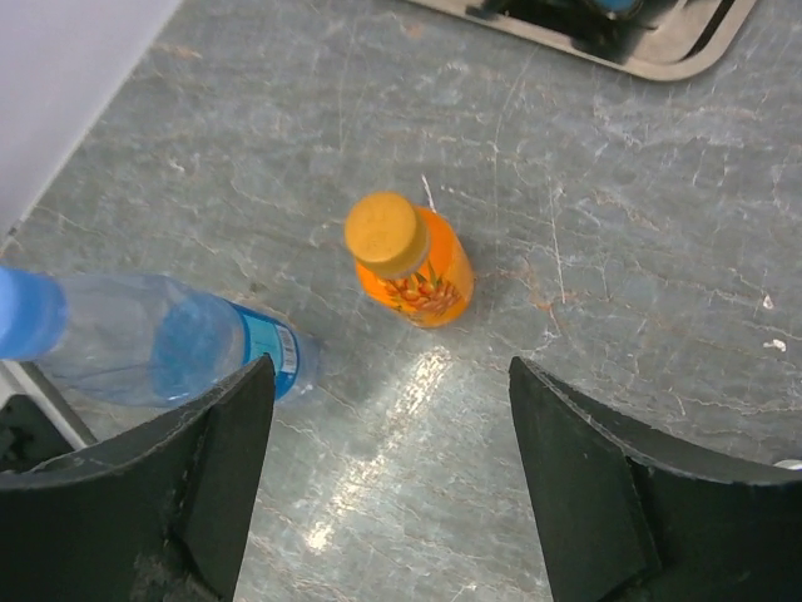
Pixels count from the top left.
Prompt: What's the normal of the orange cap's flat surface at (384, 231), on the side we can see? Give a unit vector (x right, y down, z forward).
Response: (-0.29, -0.19, -0.94)

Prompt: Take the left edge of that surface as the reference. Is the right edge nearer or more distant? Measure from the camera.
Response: Nearer.

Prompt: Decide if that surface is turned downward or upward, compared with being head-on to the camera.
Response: Up.

